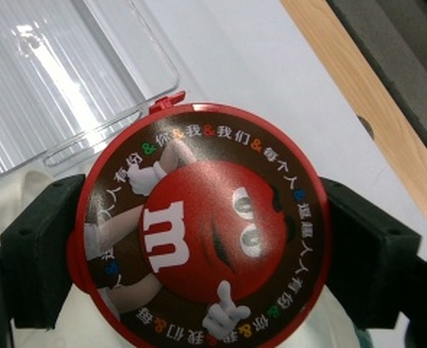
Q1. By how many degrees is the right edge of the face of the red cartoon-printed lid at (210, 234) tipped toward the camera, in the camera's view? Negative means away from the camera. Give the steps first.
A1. Normal (right, down, forward): x=0.19, y=-0.05, z=-0.98
Result: -10

